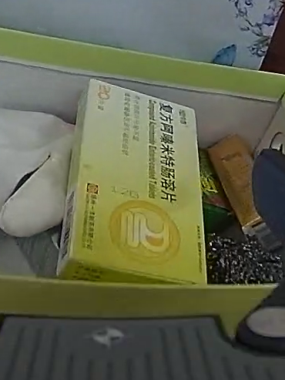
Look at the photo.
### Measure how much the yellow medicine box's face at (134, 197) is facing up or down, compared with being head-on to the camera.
Up by 37 degrees

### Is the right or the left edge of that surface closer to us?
The left edge

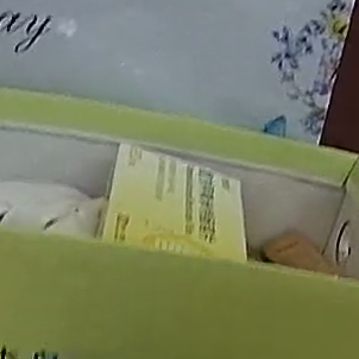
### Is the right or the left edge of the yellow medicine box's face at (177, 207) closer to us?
The left edge

